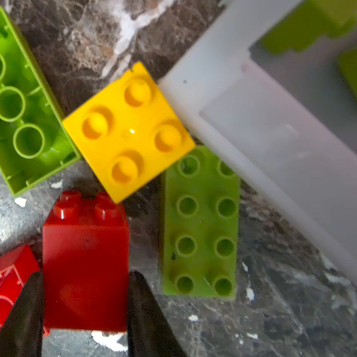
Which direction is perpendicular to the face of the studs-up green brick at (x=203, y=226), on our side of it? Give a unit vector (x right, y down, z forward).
x=0.28, y=0.17, z=-0.94
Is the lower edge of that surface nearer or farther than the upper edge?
farther
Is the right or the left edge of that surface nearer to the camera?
left
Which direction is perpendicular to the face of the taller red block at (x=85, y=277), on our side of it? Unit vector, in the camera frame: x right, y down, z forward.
x=0.24, y=0.08, z=-0.97
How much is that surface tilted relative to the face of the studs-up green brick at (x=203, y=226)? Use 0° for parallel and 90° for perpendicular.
6 deg
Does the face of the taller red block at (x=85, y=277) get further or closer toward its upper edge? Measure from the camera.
closer
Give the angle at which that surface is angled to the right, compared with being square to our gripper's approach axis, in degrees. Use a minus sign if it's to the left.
-9
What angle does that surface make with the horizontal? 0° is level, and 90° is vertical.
7 deg
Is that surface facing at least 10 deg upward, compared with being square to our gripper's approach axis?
yes
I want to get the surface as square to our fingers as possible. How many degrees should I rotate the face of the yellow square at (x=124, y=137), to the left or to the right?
turn it right by 5 deg
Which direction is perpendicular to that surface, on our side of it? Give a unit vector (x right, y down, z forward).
x=0.29, y=0.19, z=-0.94
